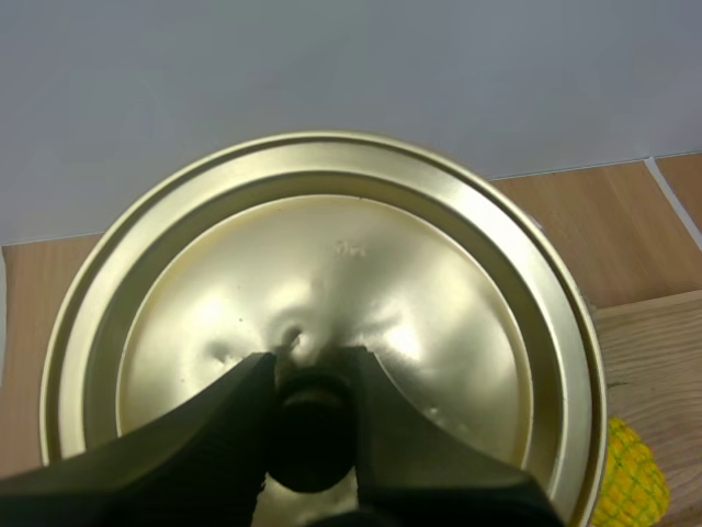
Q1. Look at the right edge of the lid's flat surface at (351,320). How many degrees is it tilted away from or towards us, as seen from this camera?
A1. 2 degrees towards us

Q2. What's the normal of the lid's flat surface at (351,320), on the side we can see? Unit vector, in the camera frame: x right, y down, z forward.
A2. (-0.03, -0.08, -1.00)

